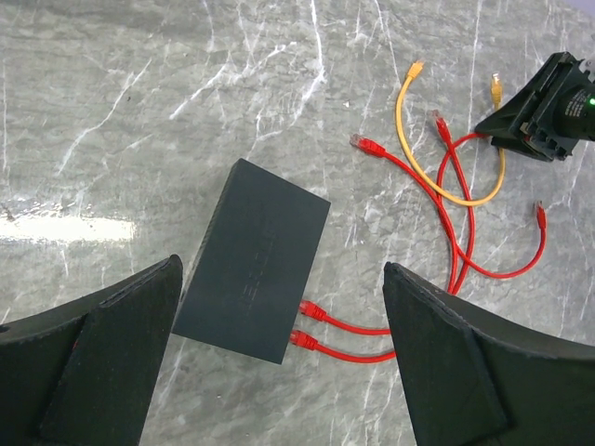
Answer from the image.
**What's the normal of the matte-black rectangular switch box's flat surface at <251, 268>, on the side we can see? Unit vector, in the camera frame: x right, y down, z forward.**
x=0.43, y=-0.13, z=-0.90

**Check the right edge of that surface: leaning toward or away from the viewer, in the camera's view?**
away

